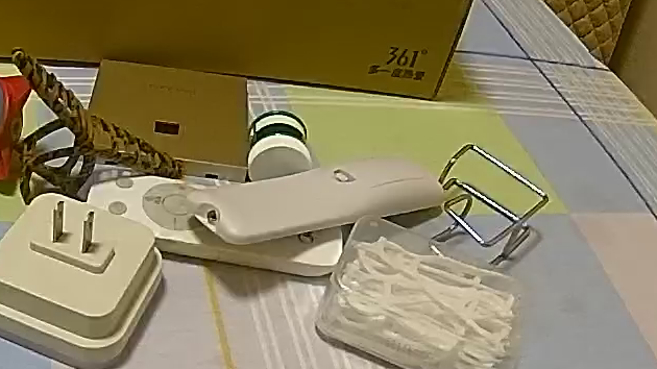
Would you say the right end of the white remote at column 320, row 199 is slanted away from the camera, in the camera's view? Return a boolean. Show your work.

Ends: right column 443, row 175; left column 197, row 223
Axis, left to right (right, down, forward): [0.74, -0.14, 0.66]
Result: true

